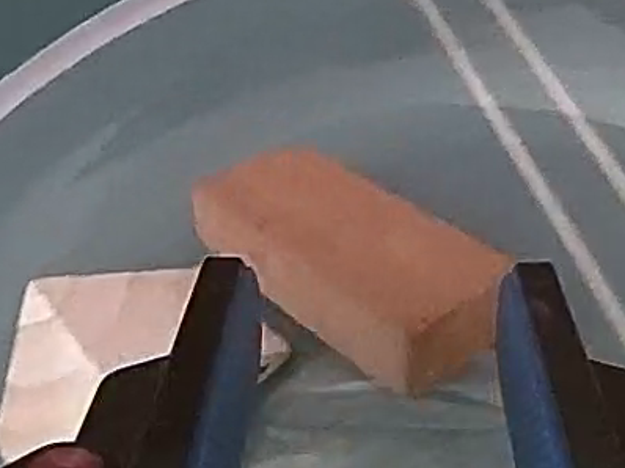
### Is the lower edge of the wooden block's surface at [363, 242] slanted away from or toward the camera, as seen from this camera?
Toward.

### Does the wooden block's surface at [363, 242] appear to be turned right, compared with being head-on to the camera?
Nope.

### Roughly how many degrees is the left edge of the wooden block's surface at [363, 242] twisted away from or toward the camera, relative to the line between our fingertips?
6° away.

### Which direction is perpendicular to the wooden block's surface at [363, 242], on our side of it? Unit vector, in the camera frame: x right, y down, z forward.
[-0.14, -0.76, -0.64]

